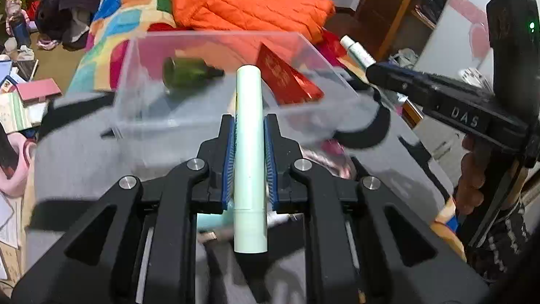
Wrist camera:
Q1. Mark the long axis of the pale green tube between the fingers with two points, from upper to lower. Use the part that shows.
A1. x=248, y=65 and x=251, y=253

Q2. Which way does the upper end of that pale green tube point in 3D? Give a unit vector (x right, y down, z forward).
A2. x=-0.06, y=-0.95, z=0.31

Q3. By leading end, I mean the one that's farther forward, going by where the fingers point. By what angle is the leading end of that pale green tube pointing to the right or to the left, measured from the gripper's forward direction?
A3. 1 deg to the left

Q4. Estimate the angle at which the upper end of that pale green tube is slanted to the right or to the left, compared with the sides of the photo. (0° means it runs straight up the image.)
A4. 1 deg to the left

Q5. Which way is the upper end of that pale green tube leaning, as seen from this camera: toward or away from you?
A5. away from me

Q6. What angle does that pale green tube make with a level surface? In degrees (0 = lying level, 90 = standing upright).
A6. 15 deg

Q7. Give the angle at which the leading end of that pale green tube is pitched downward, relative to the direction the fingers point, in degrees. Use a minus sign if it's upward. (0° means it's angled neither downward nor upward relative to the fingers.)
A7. -34

